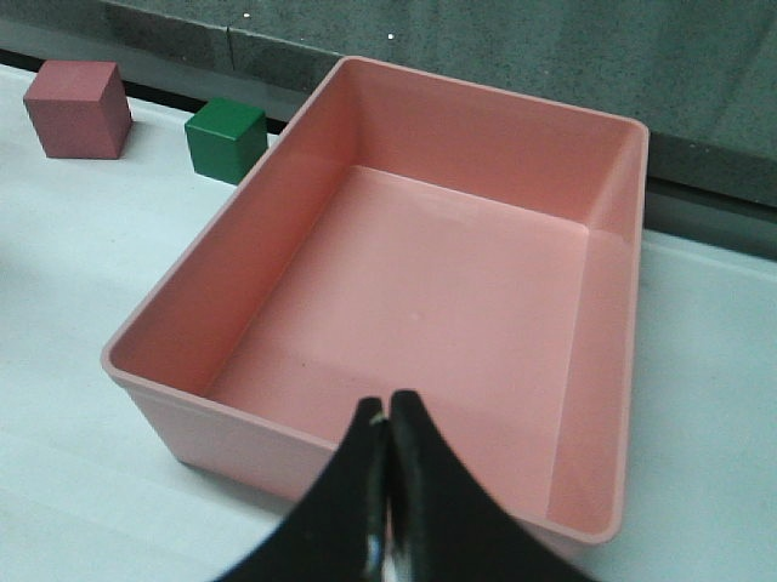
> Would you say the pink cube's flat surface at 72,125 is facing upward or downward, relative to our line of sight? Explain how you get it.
Normal (right, down, forward): (0.07, 0.77, -0.63)
Result: Downward.
